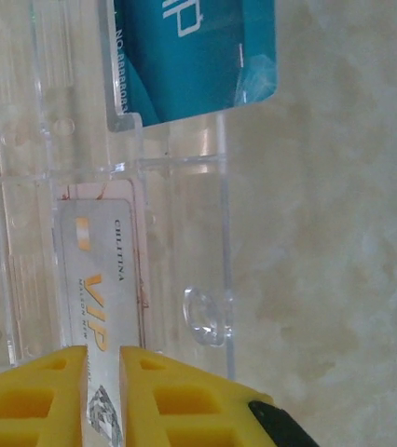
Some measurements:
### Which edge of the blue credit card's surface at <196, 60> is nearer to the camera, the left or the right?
right

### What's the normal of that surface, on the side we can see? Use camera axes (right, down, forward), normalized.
(-0.53, 0.12, -0.84)

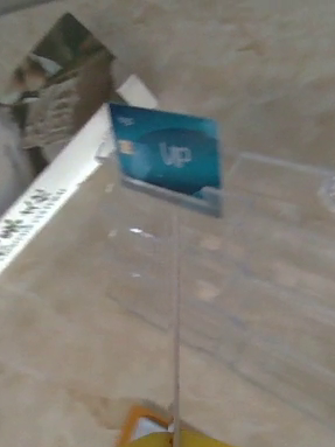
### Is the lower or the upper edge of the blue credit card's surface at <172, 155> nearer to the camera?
upper

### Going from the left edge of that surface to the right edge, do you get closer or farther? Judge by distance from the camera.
closer

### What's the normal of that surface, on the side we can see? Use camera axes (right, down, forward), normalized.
(-0.71, 0.40, -0.59)

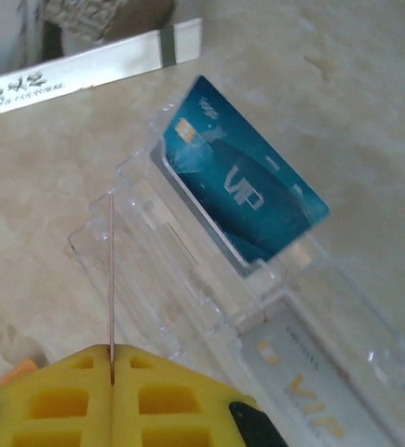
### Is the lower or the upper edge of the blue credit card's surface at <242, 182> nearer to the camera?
upper

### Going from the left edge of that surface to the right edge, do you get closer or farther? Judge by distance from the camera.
closer

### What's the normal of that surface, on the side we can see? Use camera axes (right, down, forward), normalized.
(-0.63, 0.21, -0.75)

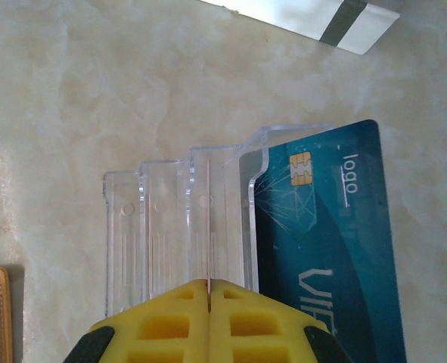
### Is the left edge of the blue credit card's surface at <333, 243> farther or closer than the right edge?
farther

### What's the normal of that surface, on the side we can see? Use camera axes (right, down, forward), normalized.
(-0.74, -0.09, -0.66)

